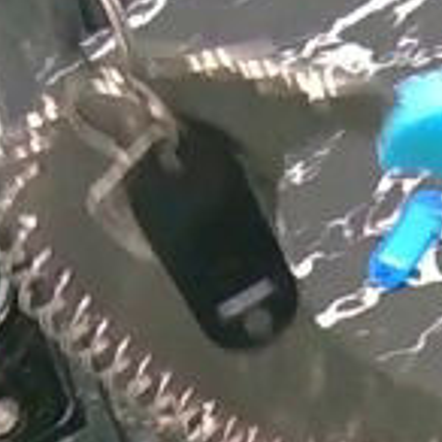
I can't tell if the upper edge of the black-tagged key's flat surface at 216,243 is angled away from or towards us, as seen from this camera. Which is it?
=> Towards us.
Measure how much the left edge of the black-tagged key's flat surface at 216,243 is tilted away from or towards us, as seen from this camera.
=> Towards us by 1 deg.
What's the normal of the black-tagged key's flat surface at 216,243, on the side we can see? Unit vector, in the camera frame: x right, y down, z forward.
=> x=0.02, y=0.33, z=-0.94
